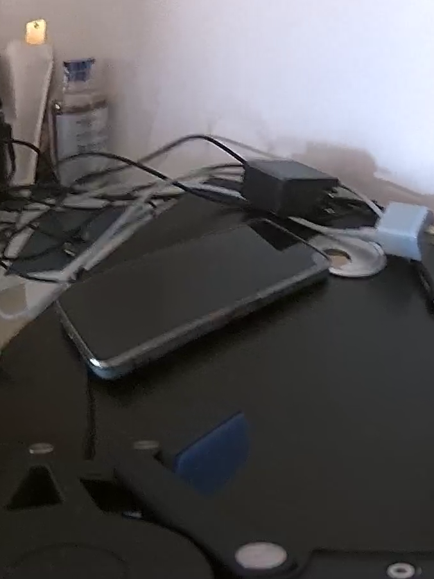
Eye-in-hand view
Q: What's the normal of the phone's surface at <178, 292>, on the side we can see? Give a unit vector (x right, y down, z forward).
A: [0.00, -0.82, -0.58]
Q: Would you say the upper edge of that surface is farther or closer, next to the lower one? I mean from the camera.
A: Farther.
